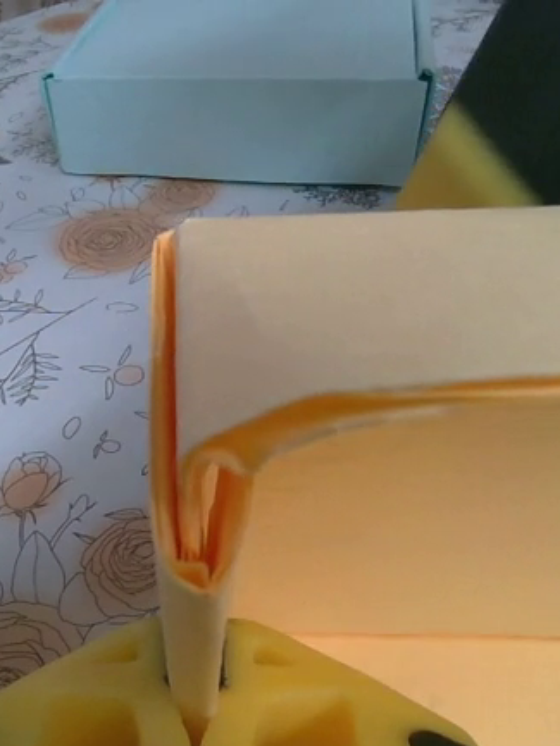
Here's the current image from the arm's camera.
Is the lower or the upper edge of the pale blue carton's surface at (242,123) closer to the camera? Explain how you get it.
Normal (right, down, forward): [-0.11, 0.63, -0.77]
Result: the upper edge
